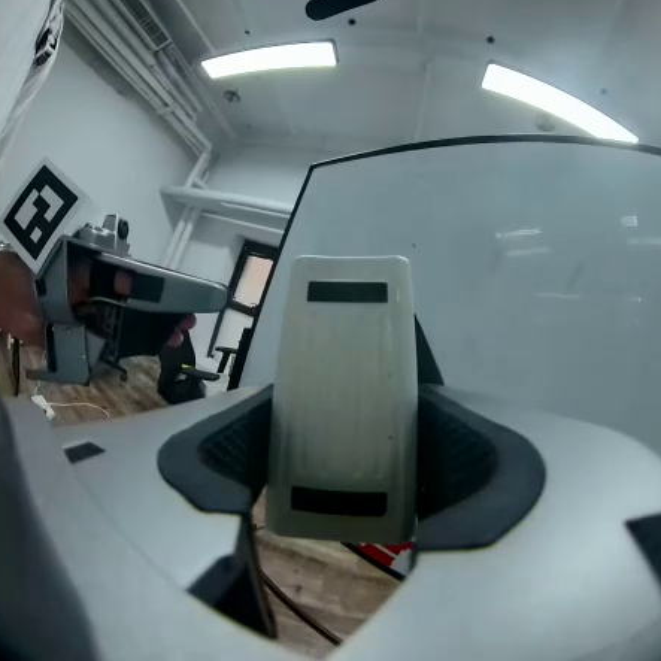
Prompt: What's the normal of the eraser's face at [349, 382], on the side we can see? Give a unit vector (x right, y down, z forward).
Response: [-0.16, -0.06, -0.98]

